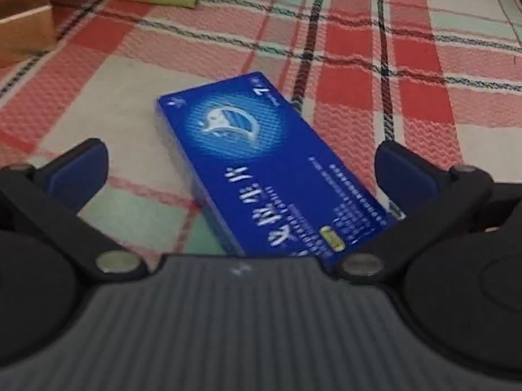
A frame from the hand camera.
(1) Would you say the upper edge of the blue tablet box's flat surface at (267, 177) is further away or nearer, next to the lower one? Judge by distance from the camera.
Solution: Further away
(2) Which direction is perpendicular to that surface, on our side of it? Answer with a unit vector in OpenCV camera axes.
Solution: [0.09, -0.59, -0.80]
